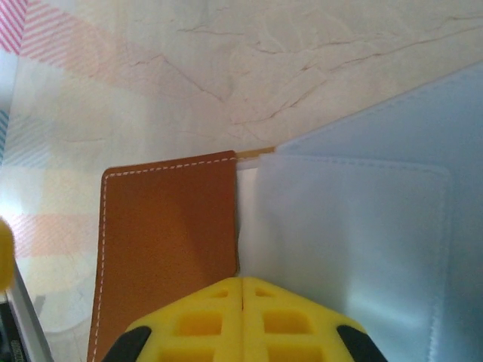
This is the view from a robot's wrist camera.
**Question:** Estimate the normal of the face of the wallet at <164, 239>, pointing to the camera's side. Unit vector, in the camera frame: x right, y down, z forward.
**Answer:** x=-0.25, y=-0.14, z=-0.96

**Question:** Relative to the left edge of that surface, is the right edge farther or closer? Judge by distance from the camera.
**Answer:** closer

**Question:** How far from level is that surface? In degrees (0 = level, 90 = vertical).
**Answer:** 27°

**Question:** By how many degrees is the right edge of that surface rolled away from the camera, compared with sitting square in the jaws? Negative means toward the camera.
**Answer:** -14

